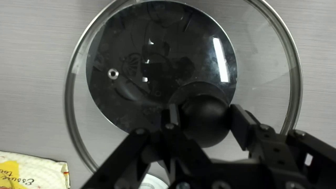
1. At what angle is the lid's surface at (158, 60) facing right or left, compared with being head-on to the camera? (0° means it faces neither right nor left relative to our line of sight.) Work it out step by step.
Normal (right, down, forward): (0.08, 0.20, -0.98)
Result: 2° right
